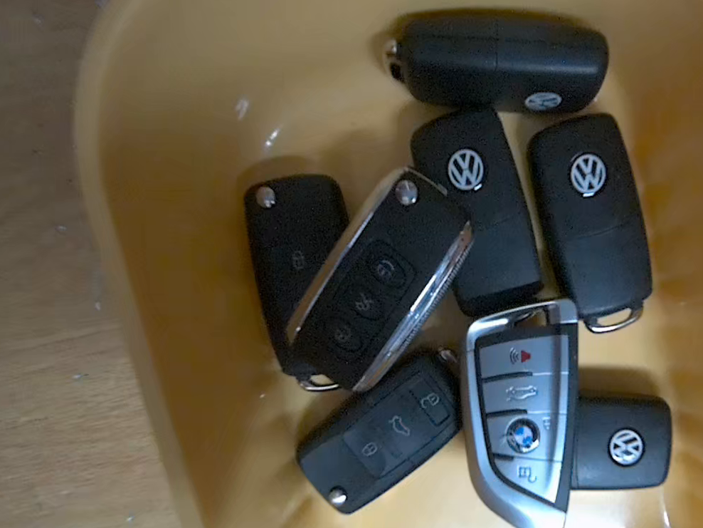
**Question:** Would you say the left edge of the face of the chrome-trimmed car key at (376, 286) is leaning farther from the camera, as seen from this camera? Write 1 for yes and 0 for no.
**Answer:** 1

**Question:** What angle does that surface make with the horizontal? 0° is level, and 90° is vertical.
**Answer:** 4 degrees

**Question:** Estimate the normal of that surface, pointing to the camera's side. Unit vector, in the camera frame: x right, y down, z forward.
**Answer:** [-0.28, -0.05, -0.96]

